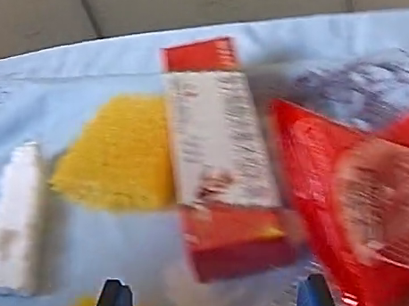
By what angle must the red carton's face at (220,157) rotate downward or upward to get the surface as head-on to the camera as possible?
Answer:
turn it down by 42°
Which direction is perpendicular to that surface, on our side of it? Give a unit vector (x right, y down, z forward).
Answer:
x=-0.16, y=-0.67, z=-0.72
